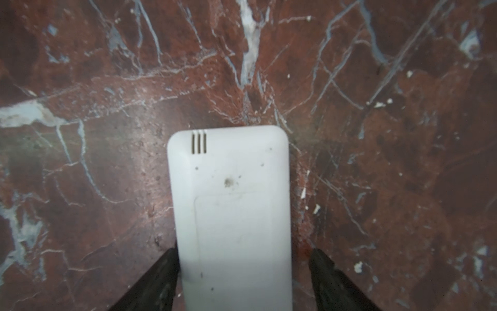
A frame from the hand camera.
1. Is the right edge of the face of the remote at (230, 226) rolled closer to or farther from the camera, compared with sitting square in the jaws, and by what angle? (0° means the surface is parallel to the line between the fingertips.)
farther by 2°
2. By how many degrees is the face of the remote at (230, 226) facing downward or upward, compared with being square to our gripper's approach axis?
up by 20°
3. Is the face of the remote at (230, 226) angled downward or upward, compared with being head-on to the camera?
down
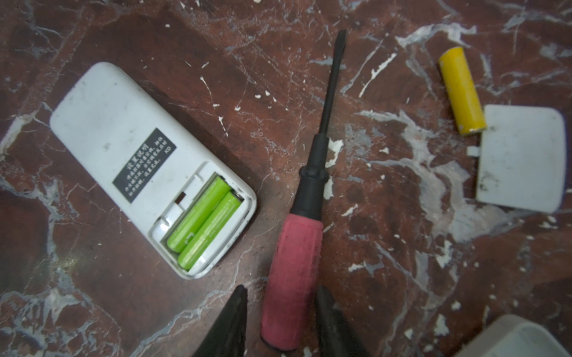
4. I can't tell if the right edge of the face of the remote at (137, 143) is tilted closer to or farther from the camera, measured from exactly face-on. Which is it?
closer
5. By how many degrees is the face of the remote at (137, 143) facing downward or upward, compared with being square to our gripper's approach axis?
up by 35°
